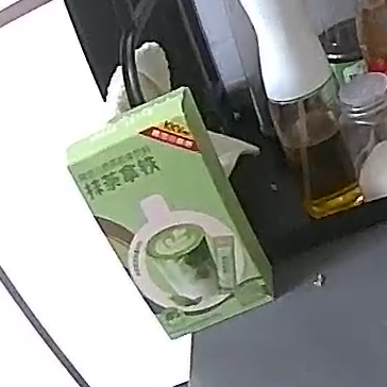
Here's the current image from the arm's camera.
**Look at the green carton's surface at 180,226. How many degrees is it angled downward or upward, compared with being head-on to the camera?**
36 degrees down

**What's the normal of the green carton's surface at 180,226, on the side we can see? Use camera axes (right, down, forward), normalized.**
(-0.05, 0.55, -0.83)

